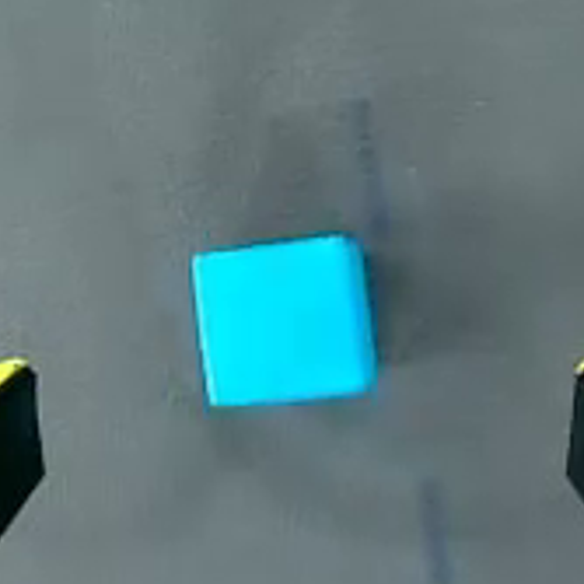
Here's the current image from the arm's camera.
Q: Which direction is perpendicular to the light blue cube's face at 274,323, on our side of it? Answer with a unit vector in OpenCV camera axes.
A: x=-0.17, y=0.03, z=-0.98
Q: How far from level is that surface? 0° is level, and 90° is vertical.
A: 1 deg
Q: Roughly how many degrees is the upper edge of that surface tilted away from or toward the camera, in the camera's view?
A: 4 deg toward
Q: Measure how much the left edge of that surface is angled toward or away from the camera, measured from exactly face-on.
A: 11 deg away
